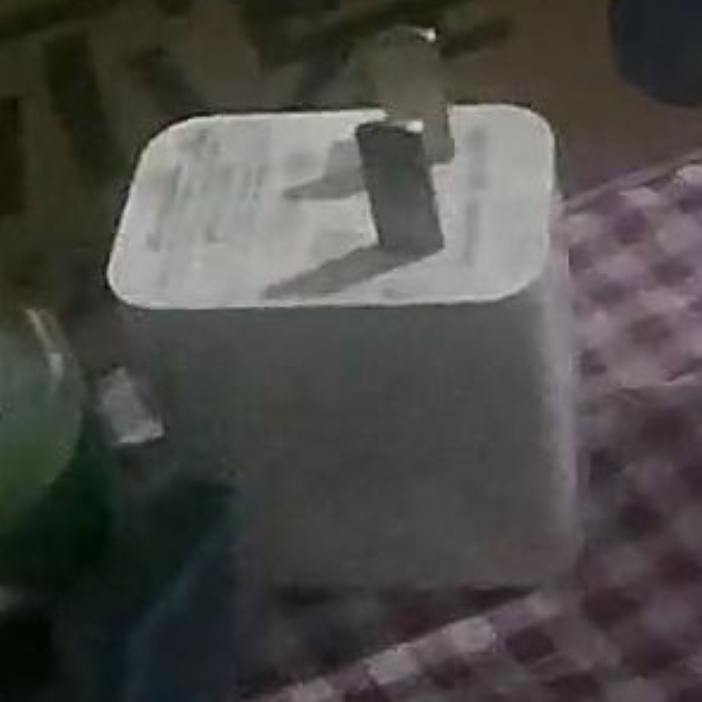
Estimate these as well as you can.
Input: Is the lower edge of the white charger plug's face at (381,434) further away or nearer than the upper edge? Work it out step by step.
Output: Normal (right, down, forward): (-0.05, 0.71, -0.70)
Result: further away
